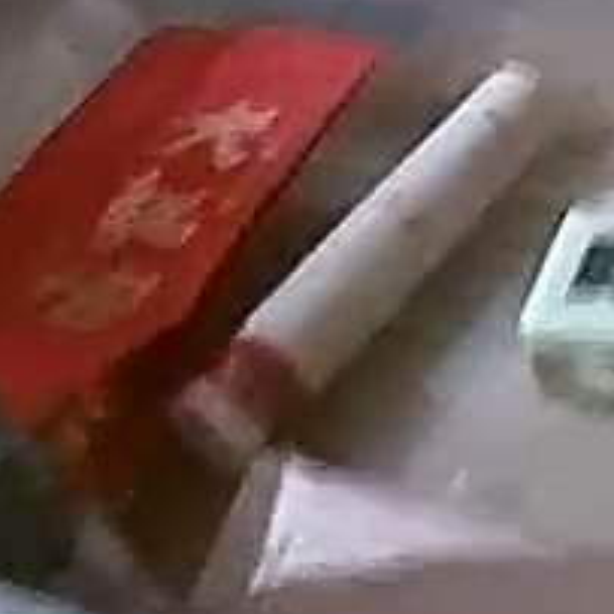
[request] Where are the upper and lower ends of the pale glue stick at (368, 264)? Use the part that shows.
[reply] (541, 81) and (197, 449)
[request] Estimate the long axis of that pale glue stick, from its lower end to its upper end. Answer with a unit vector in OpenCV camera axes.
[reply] (0.60, -0.63, 0.49)
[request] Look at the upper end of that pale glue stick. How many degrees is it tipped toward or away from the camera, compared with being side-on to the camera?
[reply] 32 deg away from the camera.
